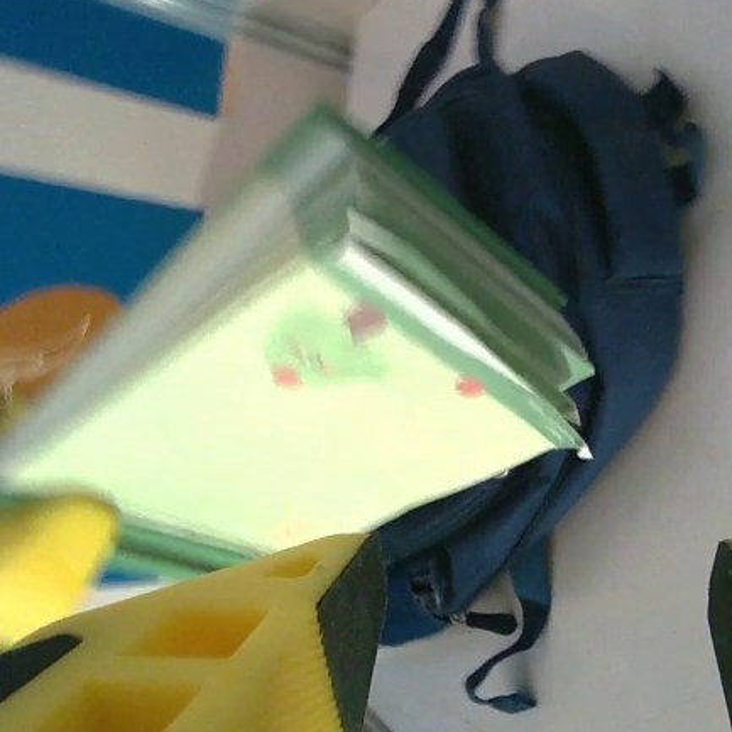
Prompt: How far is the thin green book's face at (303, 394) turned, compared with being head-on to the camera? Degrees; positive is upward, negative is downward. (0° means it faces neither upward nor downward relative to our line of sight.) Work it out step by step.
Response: Normal (right, down, forward): (-0.12, 0.76, -0.64)
Result: -53

